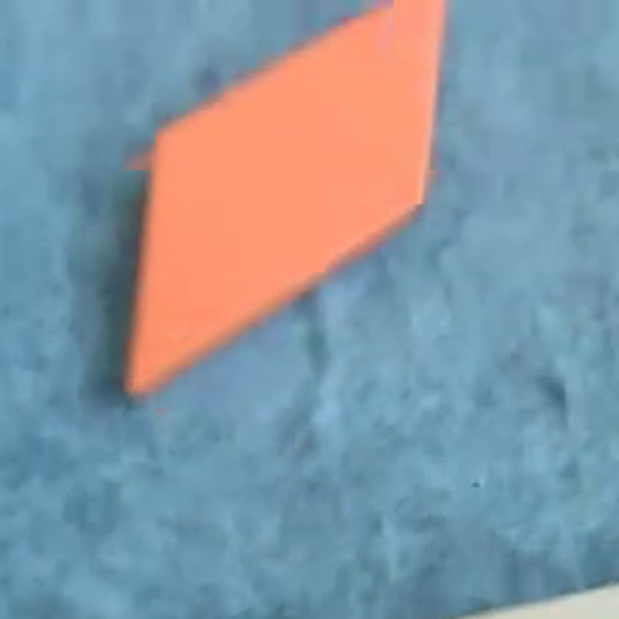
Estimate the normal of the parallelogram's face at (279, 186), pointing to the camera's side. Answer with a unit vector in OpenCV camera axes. [0.06, -0.17, -0.98]
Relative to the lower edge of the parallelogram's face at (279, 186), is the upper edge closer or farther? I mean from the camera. Farther.
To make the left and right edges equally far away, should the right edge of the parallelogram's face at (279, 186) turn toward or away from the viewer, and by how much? Turn it toward the viewer by 2 deg.
